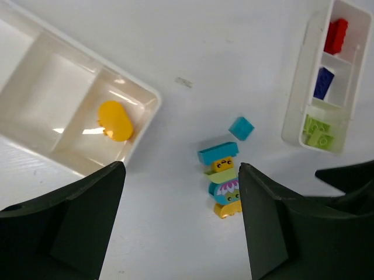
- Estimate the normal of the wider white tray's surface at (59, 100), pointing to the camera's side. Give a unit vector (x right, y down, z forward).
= [0.22, 0.01, -0.97]
